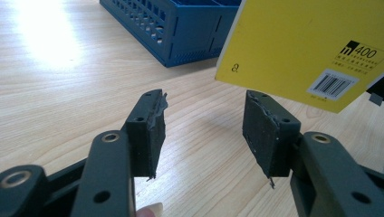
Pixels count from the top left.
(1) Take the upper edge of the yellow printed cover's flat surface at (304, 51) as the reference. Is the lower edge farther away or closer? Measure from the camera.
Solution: Farther away.
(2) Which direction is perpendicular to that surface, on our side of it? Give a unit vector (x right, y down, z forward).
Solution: (-0.16, 0.65, -0.74)
